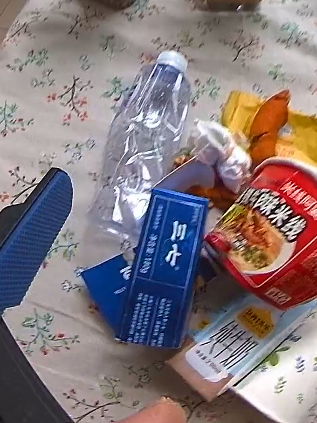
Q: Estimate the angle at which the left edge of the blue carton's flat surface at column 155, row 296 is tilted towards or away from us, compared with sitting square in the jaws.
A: towards us by 3°
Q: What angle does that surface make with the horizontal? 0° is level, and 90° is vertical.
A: 11°
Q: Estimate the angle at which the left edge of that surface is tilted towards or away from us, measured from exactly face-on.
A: away from us by 4°
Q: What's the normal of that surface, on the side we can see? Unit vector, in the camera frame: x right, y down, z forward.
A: [-0.06, -0.06, -1.00]
